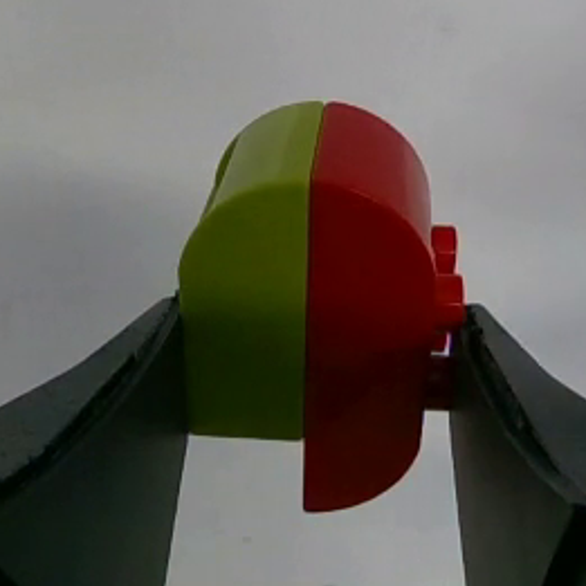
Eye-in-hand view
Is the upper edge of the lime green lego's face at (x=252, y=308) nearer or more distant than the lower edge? nearer
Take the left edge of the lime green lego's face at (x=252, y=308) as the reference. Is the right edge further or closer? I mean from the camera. closer
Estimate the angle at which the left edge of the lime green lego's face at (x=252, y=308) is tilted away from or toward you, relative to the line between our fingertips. away by 1°
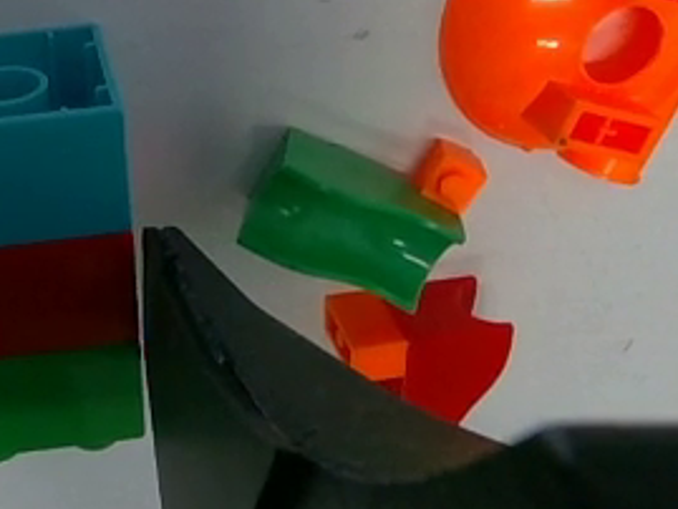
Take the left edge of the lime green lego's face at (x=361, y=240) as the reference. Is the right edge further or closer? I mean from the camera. further
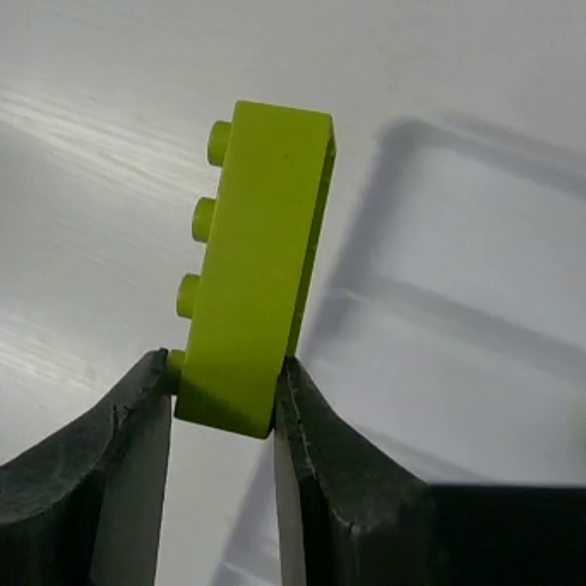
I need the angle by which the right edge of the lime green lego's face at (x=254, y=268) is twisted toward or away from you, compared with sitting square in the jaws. toward by 3°
